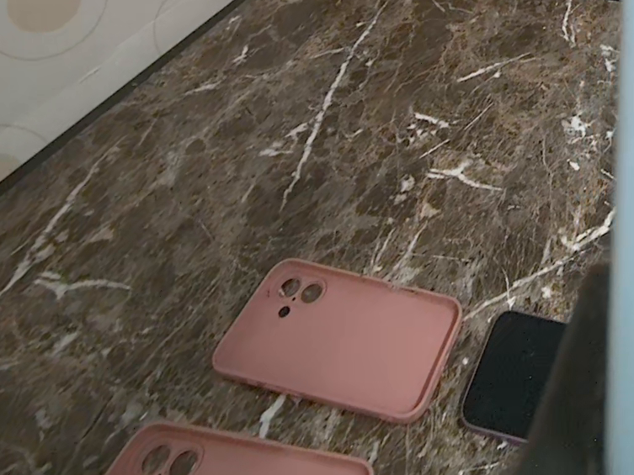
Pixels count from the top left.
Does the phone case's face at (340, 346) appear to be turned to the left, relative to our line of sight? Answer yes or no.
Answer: yes
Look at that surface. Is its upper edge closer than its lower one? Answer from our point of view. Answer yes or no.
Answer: no
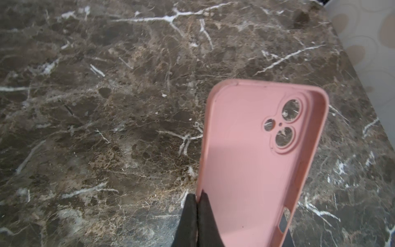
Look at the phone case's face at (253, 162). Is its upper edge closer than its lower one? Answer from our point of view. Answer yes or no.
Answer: yes
